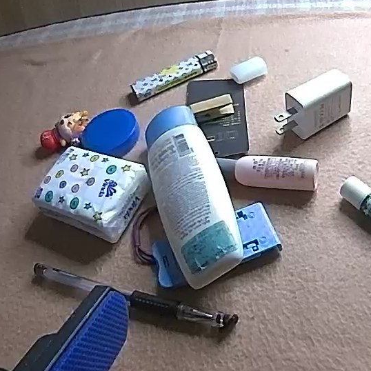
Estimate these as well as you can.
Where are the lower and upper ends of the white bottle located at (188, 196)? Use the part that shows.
(218, 282) and (162, 109)
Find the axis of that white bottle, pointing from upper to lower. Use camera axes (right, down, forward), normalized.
[0.24, 0.73, -0.65]
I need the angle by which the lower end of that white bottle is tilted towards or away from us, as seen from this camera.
Towards us by 41°.
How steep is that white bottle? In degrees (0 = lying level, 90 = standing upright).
1°.
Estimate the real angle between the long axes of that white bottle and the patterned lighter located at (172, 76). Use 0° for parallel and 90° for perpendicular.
80°.
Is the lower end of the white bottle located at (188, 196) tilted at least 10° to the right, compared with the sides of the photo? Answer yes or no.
Yes.
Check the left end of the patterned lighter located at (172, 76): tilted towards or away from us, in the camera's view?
Towards us.
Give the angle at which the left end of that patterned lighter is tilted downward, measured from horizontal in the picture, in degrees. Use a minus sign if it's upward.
24
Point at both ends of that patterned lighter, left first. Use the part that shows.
(131, 95) and (214, 57)
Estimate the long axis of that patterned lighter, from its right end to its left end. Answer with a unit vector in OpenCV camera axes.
[-0.89, 0.46, -0.08]
